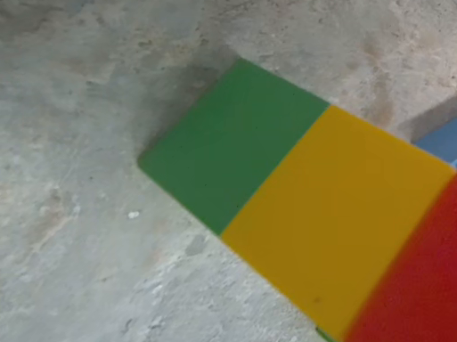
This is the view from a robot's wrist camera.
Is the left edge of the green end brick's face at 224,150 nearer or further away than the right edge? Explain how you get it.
Normal (right, down, forward): (-0.64, -0.50, -0.59)
Result: further away
